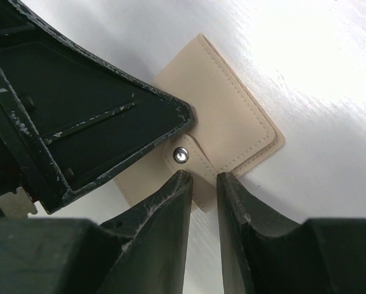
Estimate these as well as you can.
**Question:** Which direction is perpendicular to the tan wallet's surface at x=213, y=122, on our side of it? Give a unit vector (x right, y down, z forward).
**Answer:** [-0.40, 0.04, -0.92]

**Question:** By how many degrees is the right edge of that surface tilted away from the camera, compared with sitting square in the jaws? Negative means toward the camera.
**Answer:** -18

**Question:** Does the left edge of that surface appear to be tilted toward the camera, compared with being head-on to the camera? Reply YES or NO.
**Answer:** NO

